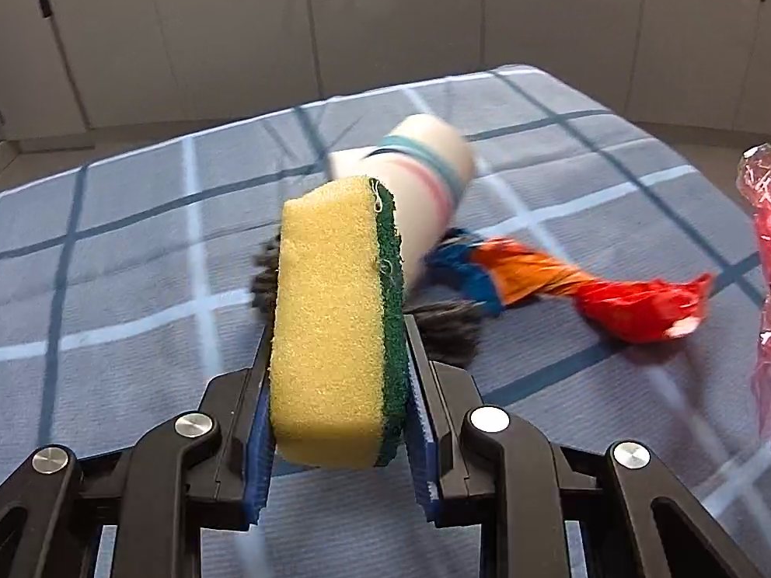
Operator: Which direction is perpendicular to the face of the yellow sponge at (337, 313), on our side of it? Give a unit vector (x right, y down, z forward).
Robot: (0.00, -0.52, -0.86)
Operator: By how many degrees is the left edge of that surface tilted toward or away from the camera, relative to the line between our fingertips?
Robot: away by 6 degrees
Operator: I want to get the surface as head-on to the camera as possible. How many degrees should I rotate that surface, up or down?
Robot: turn it down by 28 degrees
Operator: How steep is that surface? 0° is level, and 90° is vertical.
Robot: 10 degrees
